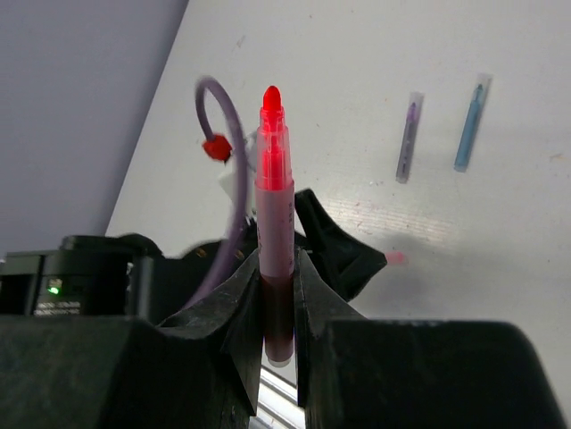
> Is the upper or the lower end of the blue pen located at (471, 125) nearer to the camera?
Lower
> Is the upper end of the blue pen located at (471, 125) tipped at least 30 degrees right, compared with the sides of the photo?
No
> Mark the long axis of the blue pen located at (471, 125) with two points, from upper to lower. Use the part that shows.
(485, 75) and (458, 171)
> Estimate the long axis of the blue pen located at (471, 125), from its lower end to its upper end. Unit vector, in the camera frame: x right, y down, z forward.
[0.31, -0.94, 0.10]
